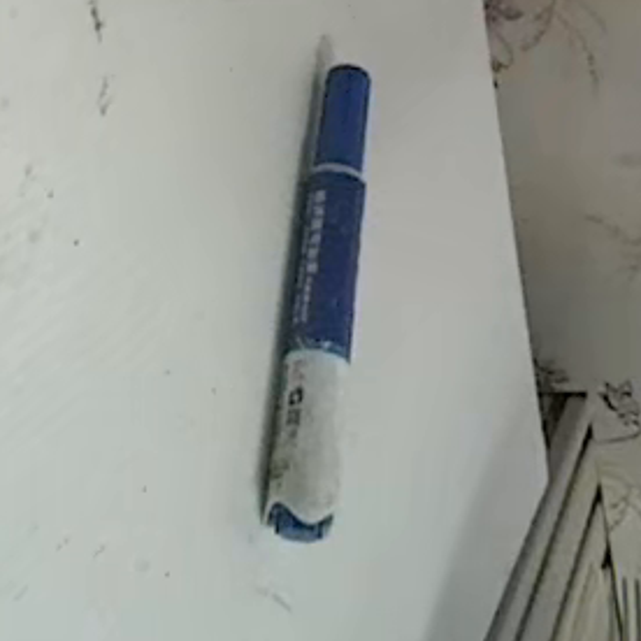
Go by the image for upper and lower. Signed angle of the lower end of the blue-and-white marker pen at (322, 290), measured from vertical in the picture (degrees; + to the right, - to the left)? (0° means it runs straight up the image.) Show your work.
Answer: Ends: lower (292, 539); upper (349, 64)
Result: -7
